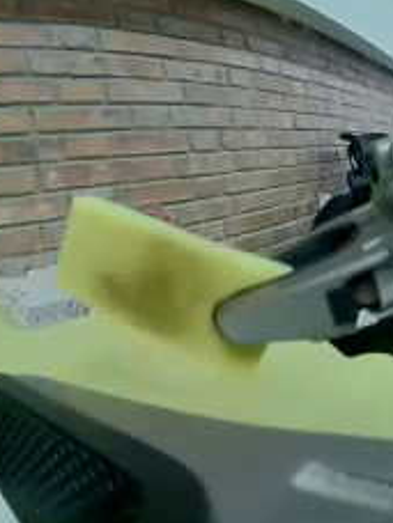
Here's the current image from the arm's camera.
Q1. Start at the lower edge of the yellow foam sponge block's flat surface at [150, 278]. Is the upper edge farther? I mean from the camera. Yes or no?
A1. no

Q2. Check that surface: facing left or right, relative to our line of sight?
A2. left

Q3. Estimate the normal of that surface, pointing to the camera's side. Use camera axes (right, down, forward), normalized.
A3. x=-0.11, y=0.19, z=-0.98

